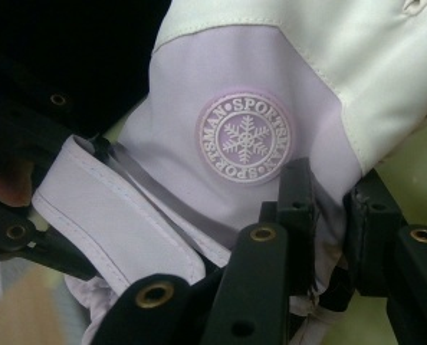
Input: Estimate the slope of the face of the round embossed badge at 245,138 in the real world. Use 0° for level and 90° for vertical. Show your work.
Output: Normal (right, down, forward): x=-0.25, y=0.28, z=-0.93
Up: x=-0.49, y=-0.45, z=-0.74
Result: 47°
